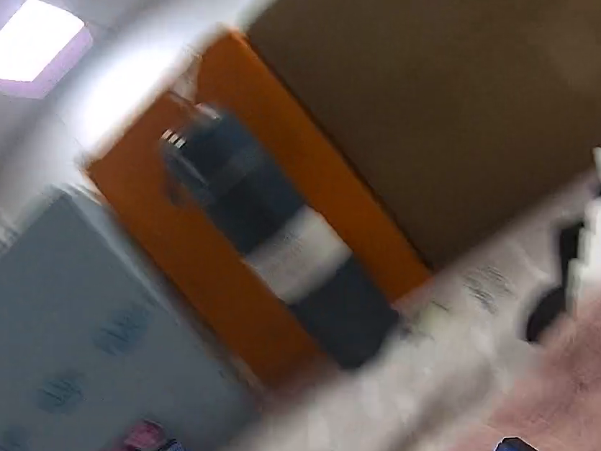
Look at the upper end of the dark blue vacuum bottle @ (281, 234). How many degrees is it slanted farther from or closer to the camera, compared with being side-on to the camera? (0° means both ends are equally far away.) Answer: closer by 6°
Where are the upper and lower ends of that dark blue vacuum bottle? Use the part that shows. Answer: (182, 120) and (380, 350)
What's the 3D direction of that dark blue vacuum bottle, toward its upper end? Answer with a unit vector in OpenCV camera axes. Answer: x=-0.64, y=-0.76, z=-0.10
